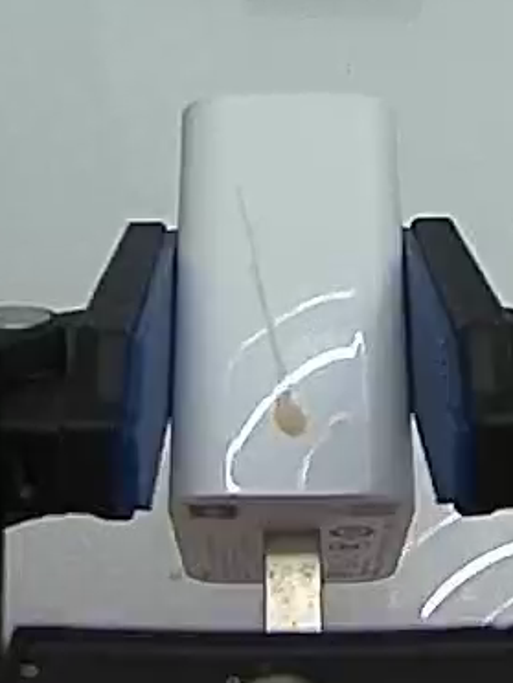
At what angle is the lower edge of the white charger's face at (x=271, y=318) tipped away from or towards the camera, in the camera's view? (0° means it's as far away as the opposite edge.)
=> towards the camera by 34°
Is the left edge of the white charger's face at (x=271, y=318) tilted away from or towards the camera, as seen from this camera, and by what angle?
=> towards the camera by 2°
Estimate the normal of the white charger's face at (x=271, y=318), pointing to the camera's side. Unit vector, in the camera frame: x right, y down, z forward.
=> x=0.02, y=-0.55, z=-0.84
